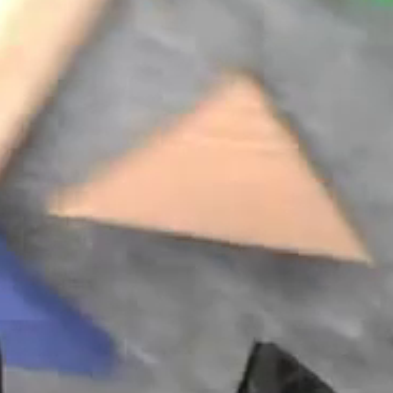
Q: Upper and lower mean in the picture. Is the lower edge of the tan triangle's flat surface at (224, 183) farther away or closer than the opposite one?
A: Farther away.
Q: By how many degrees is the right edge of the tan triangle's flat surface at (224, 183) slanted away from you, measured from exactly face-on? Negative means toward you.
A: 13
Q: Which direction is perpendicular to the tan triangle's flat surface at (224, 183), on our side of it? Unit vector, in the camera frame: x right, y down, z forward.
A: x=0.19, y=0.24, z=-0.95
